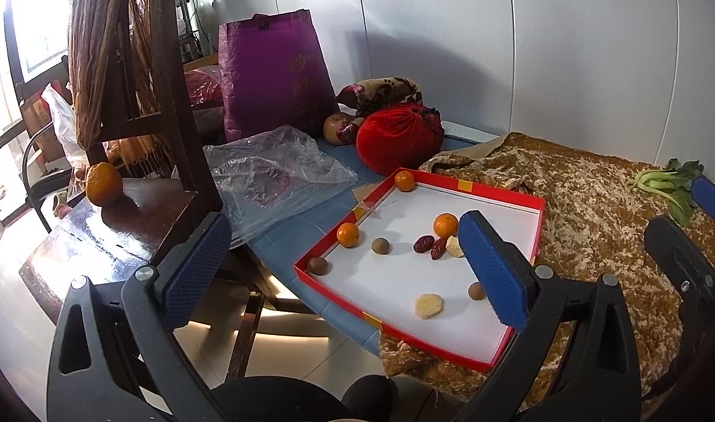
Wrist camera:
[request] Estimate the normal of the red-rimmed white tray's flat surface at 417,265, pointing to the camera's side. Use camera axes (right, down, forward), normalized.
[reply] [-0.13, -0.74, -0.66]
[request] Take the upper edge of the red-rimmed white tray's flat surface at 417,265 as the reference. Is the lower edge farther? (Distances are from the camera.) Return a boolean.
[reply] false
